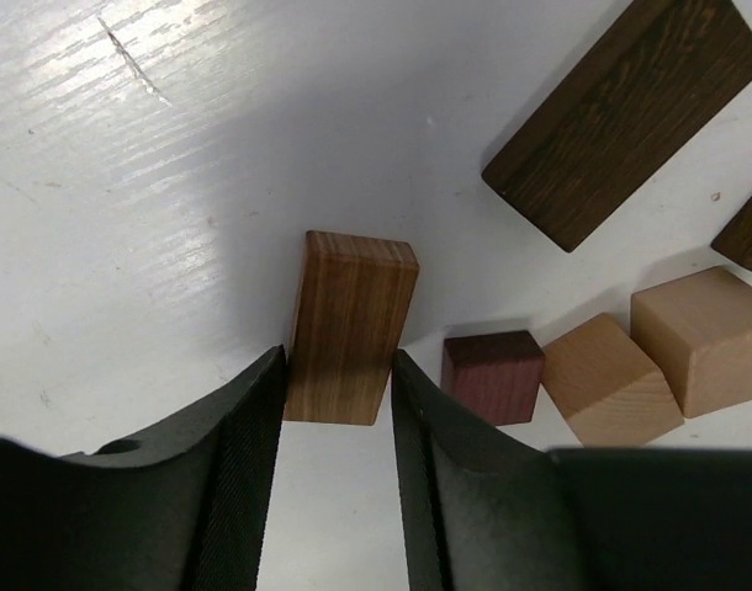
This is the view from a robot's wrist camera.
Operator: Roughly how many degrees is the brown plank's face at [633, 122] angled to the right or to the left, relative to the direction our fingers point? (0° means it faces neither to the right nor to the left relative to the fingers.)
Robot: 6 degrees right
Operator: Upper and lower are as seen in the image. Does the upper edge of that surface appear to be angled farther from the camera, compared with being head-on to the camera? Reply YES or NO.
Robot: NO
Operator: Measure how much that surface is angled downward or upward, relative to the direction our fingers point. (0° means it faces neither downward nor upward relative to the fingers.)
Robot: 19 degrees up
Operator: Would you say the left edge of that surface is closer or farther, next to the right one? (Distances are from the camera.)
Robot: closer
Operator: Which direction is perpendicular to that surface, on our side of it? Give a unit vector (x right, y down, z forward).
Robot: (0.12, 0.52, -0.85)
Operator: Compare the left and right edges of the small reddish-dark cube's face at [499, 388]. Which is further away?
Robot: right
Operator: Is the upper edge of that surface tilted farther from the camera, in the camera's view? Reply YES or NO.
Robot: NO
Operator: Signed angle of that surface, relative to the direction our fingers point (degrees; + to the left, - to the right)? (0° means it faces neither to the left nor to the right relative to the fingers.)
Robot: -6
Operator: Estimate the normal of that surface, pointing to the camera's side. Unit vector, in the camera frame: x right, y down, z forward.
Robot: (0.13, 0.52, -0.84)
